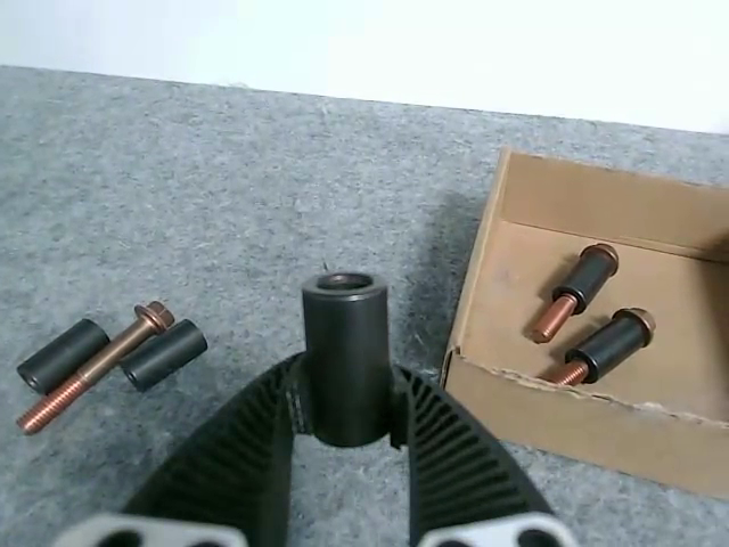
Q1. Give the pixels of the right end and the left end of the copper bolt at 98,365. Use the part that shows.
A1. 165,307 and 23,431

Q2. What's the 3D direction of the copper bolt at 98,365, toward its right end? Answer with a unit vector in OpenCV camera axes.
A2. [0.56, -0.64, 0.53]

